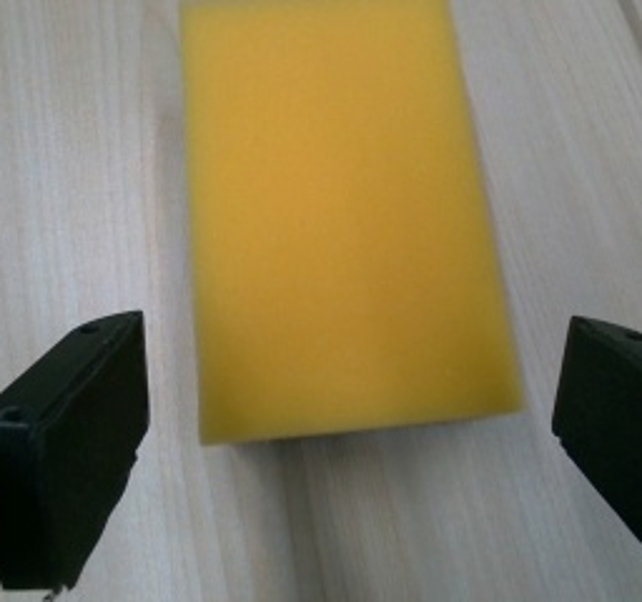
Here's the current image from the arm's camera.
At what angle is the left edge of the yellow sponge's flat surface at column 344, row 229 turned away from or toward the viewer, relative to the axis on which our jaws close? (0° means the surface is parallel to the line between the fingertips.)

Away from the viewer by 2 degrees

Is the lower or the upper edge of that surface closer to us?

The lower edge

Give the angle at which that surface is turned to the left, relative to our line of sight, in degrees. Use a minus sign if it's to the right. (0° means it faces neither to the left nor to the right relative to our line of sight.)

-4

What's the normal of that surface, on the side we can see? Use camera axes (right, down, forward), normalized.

x=0.02, y=-0.22, z=-0.98

